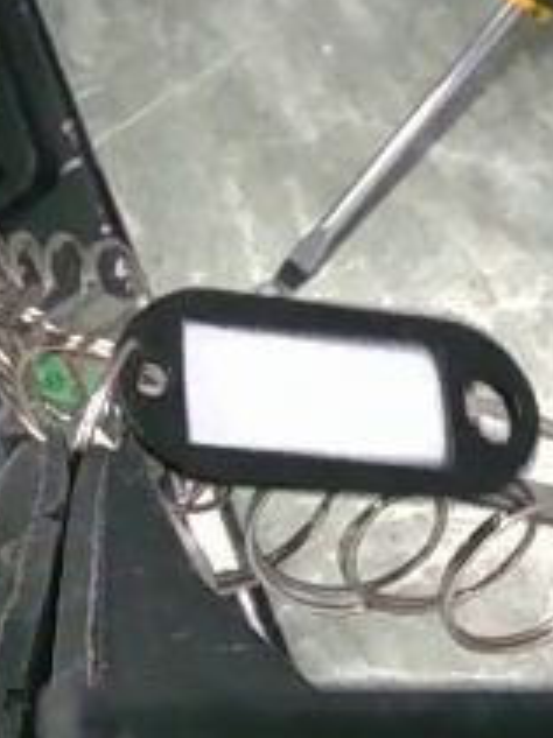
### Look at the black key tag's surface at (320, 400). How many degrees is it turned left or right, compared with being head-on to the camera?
right by 25°

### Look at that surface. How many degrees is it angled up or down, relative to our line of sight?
up by 21°

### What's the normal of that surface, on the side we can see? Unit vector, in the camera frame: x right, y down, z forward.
[0.37, -0.35, -0.86]

